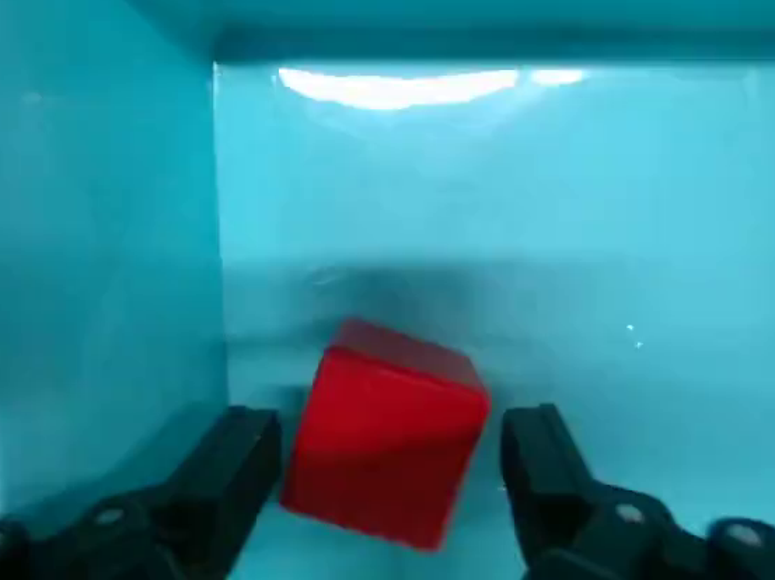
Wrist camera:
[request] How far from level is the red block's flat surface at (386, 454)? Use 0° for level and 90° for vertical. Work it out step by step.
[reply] Normal (right, down, forward): (-0.09, 0.17, -0.98)
Up: (-0.06, 0.21, -0.98)
Result: 3 deg
